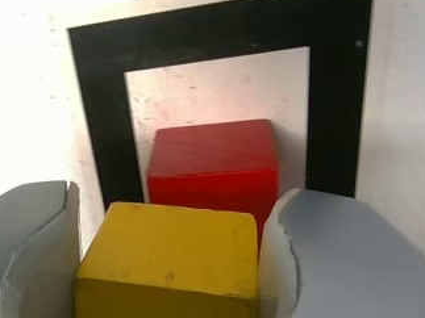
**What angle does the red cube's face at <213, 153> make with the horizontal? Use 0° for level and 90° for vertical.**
90°.

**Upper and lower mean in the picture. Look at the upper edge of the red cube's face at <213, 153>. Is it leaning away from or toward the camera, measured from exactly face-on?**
Away.

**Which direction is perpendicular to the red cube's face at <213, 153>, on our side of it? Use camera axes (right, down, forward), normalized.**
x=-0.07, y=-0.90, z=-0.44

